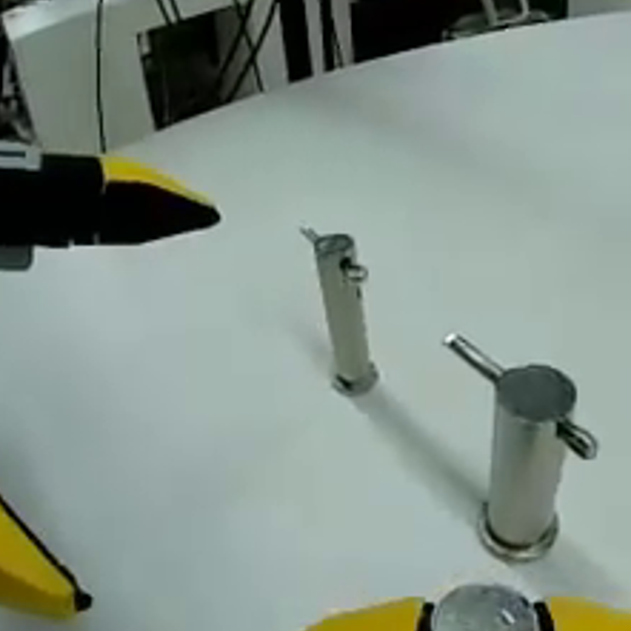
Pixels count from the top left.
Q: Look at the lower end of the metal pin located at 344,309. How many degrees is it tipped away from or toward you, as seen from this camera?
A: 39 deg away
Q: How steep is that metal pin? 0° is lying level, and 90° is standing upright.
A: 90 deg
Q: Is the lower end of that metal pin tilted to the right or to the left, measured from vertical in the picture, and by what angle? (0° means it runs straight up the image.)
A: 8 deg right
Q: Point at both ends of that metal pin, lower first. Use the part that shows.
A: 357,394 and 332,225
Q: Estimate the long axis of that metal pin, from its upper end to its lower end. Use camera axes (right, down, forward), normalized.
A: (0.15, 0.78, 0.61)
